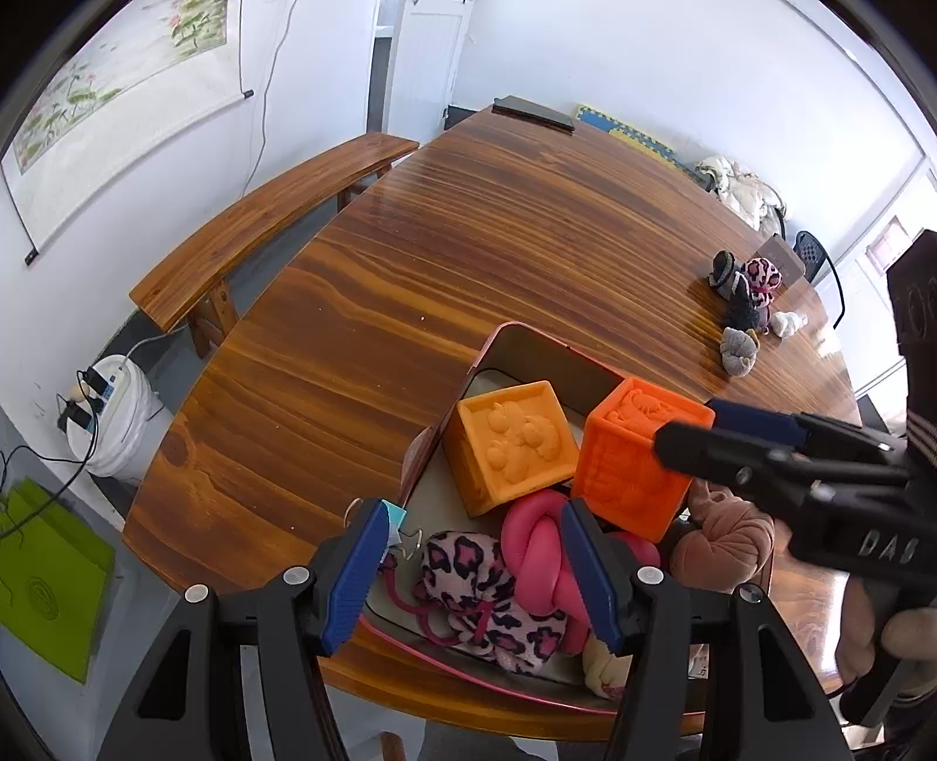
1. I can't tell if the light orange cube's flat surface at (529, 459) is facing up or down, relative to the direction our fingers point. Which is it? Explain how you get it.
Normal (right, down, forward): (0.23, -0.40, -0.89)
Fingers: (0.00, -0.18, 0.98)
Result: up
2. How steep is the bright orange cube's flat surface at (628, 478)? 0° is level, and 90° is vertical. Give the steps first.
Normal (right, down, forward): (-0.48, 0.27, -0.84)
Up: (0.20, -0.48, -0.85)
Result: 61°
